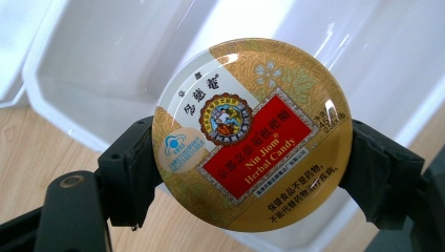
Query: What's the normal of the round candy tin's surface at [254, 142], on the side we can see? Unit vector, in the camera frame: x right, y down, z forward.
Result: (-0.04, 0.16, -0.99)
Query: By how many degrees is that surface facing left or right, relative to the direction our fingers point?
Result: 2° left
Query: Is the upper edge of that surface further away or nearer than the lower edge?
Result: nearer
